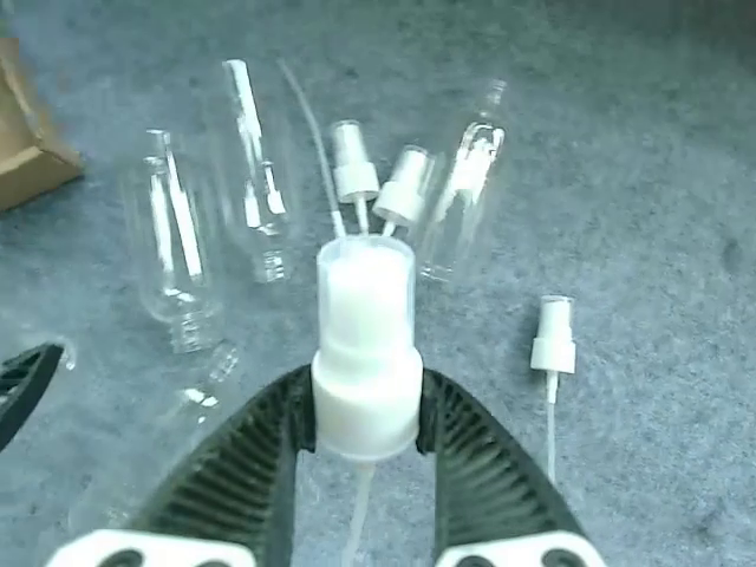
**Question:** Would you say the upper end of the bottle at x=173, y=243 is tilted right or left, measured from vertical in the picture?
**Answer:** left

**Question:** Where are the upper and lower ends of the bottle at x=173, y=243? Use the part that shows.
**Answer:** x=152, y=130 and x=192, y=351

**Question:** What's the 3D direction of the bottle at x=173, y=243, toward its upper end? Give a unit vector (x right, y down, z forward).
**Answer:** (-0.19, -0.98, 0.06)

